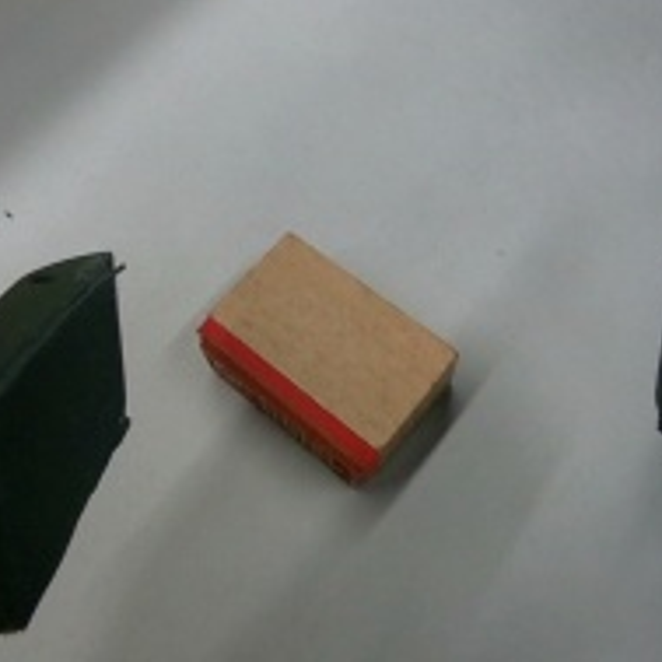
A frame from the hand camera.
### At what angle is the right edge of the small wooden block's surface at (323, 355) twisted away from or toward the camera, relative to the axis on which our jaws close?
2° toward the camera

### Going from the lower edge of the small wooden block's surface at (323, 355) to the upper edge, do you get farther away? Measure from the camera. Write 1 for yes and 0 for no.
1

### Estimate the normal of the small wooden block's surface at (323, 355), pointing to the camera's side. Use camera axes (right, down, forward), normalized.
x=-0.04, y=-0.38, z=-0.93

